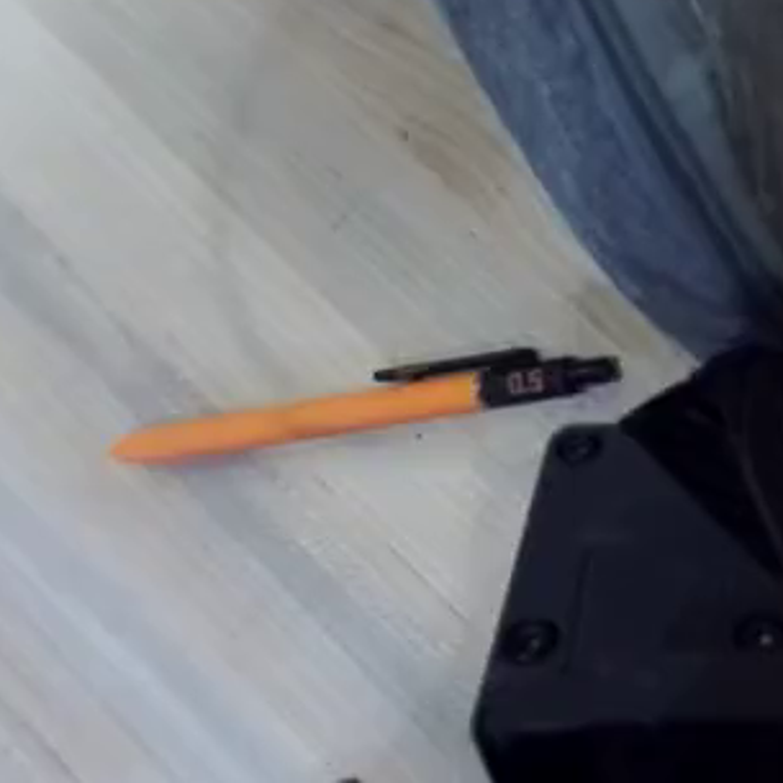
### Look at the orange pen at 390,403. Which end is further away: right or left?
left

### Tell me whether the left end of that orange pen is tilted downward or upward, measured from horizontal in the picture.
down

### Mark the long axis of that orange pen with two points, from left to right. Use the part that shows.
112,458 and 616,358

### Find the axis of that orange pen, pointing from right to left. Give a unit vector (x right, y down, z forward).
(-0.80, 0.16, 0.57)

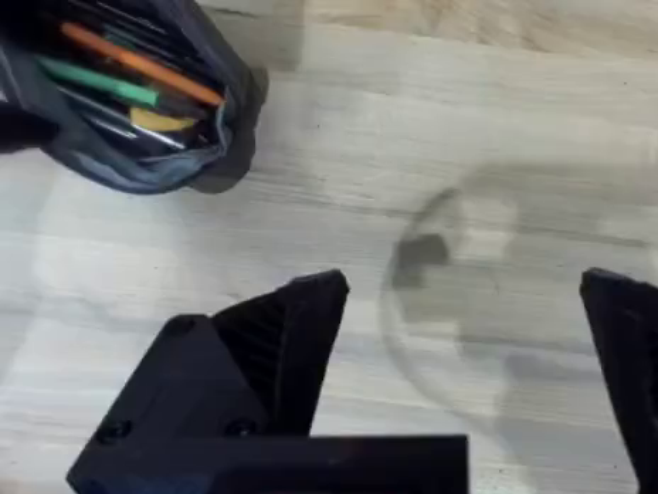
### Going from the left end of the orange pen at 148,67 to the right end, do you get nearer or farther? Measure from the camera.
nearer

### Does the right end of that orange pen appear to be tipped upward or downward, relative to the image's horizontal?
down

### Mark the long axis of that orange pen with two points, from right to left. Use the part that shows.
222,103 and 61,26

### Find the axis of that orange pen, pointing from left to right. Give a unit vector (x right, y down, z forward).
(0.89, 0.43, -0.16)

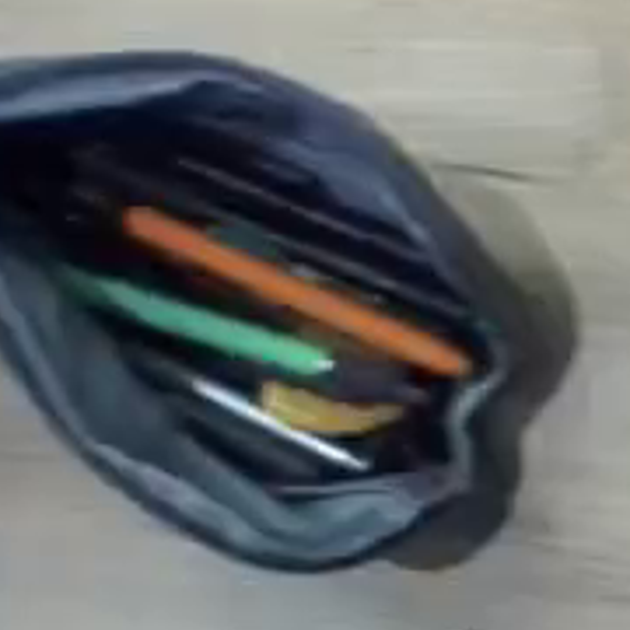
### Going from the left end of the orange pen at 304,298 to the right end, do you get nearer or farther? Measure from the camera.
nearer

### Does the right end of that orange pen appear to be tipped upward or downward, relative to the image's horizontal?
down

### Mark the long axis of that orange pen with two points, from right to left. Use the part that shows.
469,371 and 122,217

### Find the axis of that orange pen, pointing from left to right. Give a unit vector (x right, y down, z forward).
(0.81, 0.36, -0.46)

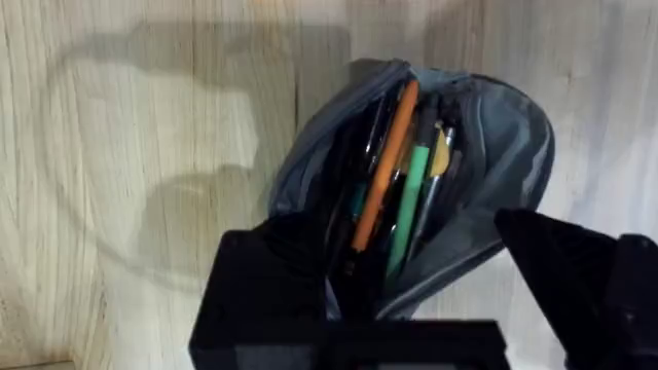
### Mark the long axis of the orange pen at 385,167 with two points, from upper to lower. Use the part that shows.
415,80 and 356,251

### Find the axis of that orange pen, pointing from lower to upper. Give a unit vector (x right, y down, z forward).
(0.30, -0.94, -0.14)

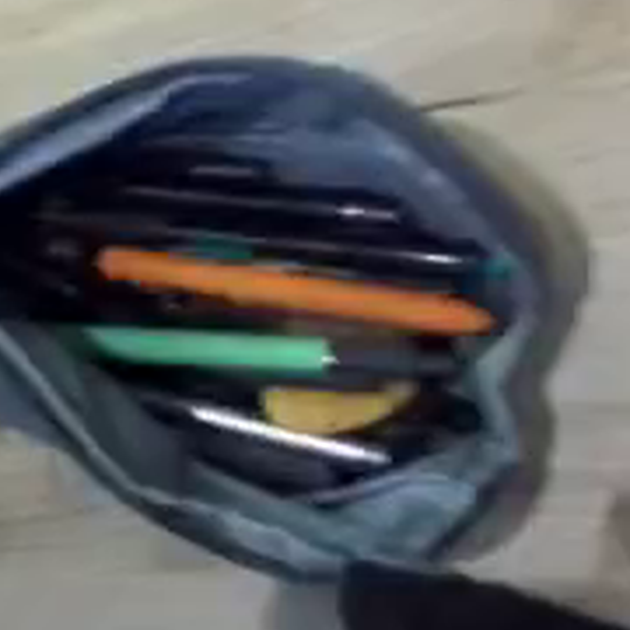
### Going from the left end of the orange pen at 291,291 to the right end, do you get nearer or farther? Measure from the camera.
nearer

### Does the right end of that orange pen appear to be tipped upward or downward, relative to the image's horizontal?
down

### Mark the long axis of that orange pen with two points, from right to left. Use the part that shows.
495,324 and 96,260

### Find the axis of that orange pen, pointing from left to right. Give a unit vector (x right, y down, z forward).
(0.93, 0.17, -0.32)

